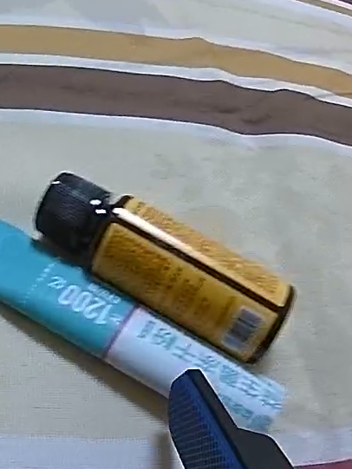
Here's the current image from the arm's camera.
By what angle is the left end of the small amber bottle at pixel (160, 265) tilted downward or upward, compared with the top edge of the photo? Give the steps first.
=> Ends: left (41, 198); right (276, 335)
Result: 30 degrees upward.
